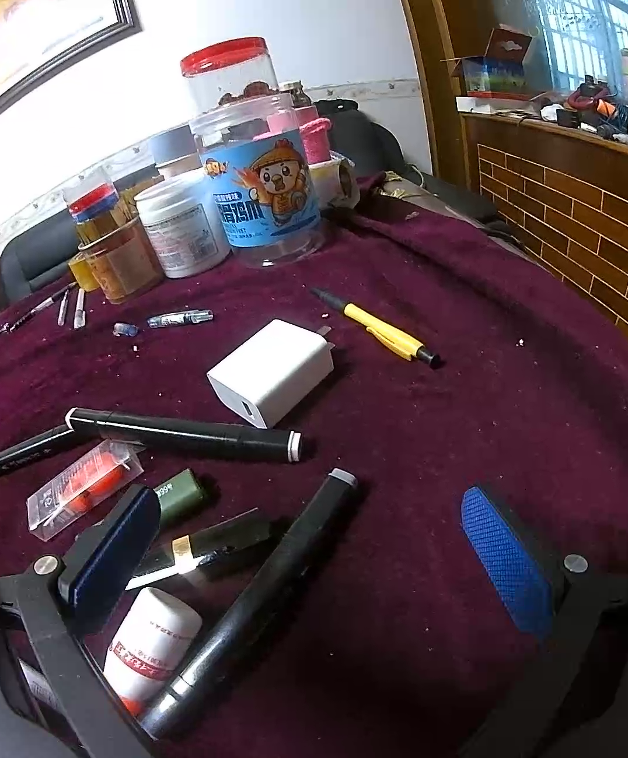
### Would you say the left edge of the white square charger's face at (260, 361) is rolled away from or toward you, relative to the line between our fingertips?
Away.

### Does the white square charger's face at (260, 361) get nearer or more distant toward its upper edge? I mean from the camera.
More distant.

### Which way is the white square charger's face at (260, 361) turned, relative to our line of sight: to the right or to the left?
Left.

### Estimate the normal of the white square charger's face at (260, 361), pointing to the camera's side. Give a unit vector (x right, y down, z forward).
x=-0.19, y=-0.68, z=-0.71

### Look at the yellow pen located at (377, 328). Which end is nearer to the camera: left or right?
Right.

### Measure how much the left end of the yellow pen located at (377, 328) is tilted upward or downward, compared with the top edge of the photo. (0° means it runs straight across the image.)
Up by 31 degrees.

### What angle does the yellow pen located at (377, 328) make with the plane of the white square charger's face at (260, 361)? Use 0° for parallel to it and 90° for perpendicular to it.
2 degrees.

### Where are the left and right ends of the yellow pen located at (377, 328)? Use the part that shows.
(314, 290) and (439, 367)

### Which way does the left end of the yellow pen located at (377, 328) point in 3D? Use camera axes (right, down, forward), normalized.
x=-0.55, y=-0.50, z=0.68

